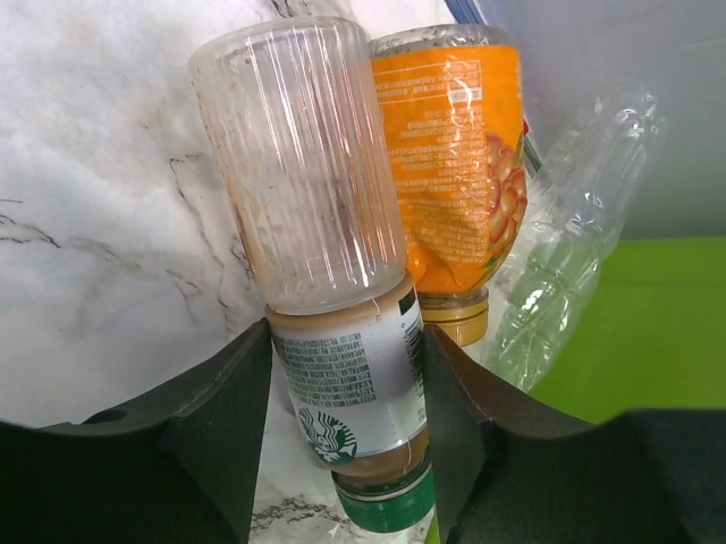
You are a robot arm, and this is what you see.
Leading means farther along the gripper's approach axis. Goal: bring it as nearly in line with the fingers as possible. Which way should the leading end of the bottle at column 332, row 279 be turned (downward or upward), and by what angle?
turn it 60° downward
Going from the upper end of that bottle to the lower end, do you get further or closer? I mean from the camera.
further
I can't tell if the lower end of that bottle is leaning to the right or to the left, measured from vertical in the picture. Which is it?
to the right
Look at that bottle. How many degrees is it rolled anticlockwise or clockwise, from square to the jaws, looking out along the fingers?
13° anticlockwise
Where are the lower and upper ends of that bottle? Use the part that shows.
column 393, row 531 and column 271, row 22
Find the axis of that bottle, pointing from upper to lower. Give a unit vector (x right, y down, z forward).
[0.20, 0.93, 0.32]
